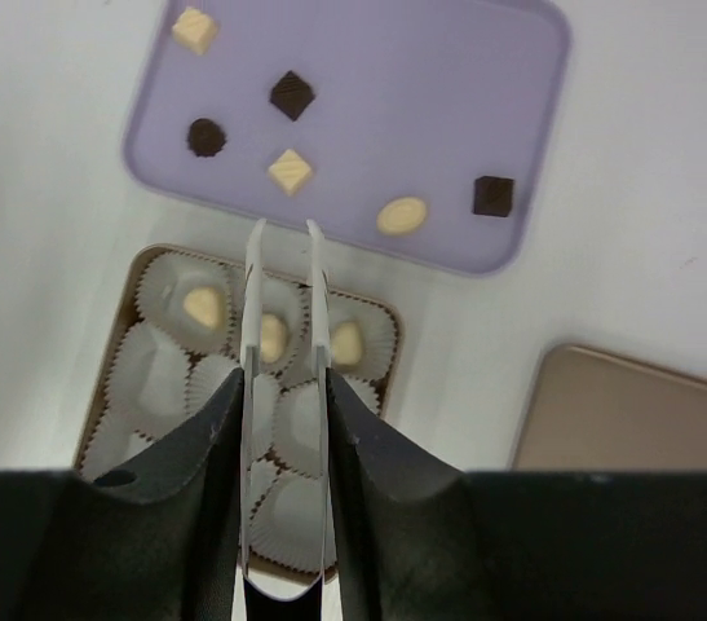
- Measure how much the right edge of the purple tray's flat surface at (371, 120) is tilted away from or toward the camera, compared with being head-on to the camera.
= Away from the camera by 6 degrees
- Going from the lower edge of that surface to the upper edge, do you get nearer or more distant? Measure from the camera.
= More distant
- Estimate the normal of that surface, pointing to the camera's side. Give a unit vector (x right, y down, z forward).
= [0.08, -0.08, -0.99]
